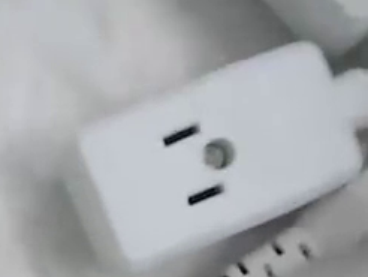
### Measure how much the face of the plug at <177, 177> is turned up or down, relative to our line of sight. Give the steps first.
Normal (right, down, forward): (0.26, -0.26, -0.93)
Result: 13 degrees up

